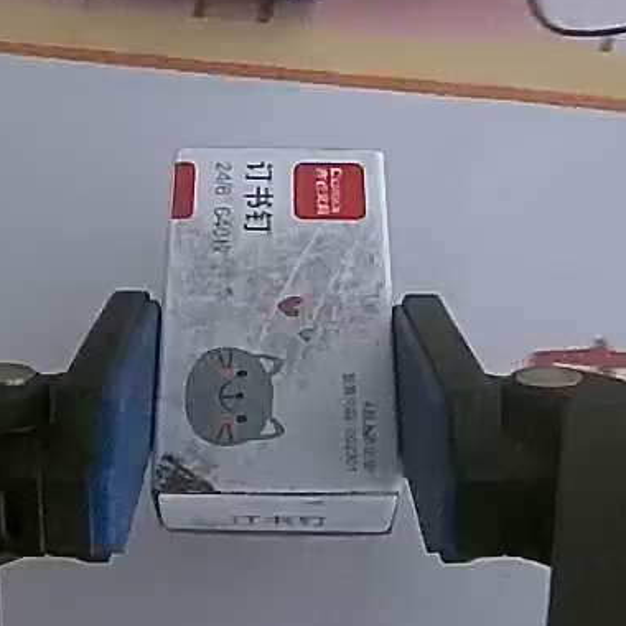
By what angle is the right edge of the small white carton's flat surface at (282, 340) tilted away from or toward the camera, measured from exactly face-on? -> 3° toward.
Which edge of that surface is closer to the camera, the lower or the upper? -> Lower.
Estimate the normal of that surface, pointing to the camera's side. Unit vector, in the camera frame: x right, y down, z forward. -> [-0.02, -0.52, -0.85]
